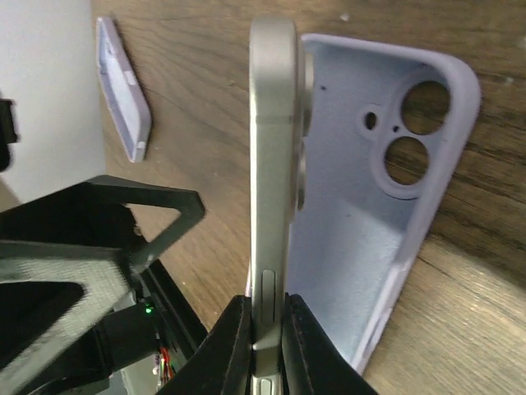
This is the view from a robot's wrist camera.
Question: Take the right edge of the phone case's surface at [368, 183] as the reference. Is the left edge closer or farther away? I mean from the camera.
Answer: Farther away.

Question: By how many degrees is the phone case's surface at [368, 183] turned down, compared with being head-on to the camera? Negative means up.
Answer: 10

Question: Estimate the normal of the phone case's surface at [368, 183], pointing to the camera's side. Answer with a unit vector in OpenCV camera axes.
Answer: (-0.80, 0.17, -0.57)

